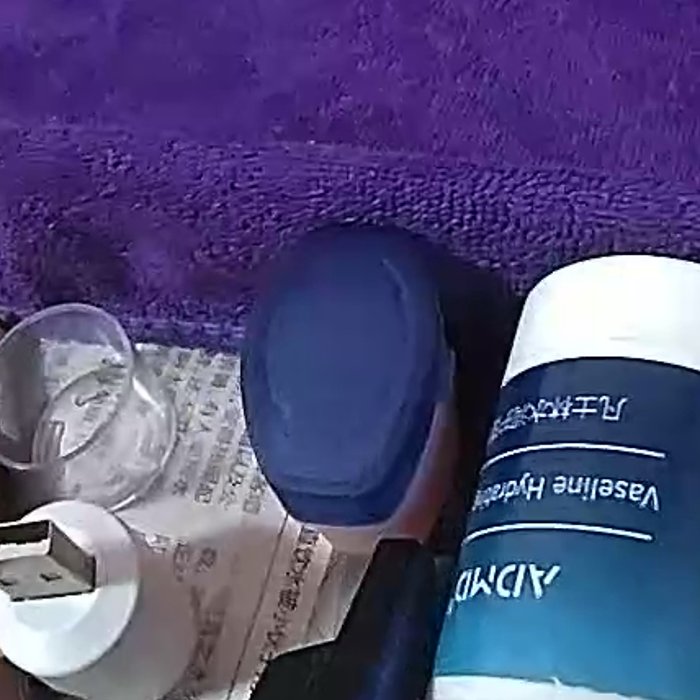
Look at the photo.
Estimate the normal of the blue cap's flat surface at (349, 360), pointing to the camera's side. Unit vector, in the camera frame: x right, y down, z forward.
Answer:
[-0.25, -0.41, -0.88]
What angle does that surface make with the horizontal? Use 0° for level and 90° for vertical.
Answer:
7°
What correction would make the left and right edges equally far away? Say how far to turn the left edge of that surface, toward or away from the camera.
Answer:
turn it 16° toward the camera
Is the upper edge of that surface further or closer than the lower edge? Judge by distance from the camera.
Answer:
further
